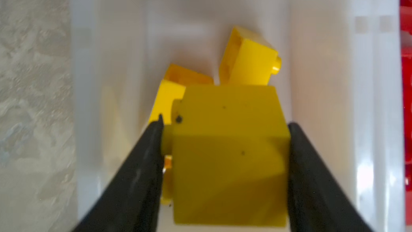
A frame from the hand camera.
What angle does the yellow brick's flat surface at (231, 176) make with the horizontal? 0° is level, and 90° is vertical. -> 2 degrees
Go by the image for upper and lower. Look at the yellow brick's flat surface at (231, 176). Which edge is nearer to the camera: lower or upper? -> upper
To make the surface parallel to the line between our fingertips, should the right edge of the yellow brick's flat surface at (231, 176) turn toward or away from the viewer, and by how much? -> turn it 2 degrees toward the viewer
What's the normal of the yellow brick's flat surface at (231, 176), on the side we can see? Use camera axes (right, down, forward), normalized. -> x=-0.05, y=0.42, z=-0.91
